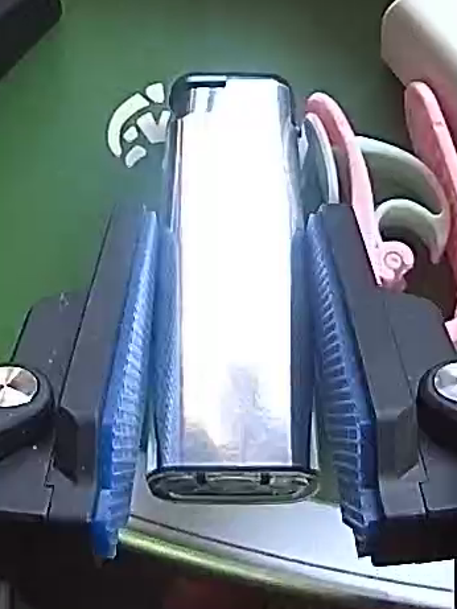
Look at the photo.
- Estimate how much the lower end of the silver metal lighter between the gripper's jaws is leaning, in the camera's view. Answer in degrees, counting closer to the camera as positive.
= 26
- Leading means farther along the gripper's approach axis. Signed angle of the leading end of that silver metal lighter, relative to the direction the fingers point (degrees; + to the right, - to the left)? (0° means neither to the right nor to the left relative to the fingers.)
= 1
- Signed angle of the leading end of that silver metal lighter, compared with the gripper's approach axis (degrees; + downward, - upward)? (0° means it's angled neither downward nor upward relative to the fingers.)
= -33
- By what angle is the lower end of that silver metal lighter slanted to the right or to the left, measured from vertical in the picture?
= 0°
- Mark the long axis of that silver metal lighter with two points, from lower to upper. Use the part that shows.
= x=232, y=501 and x=233, y=74
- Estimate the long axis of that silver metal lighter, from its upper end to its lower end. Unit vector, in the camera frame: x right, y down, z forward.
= x=0.00, y=0.92, z=-0.38
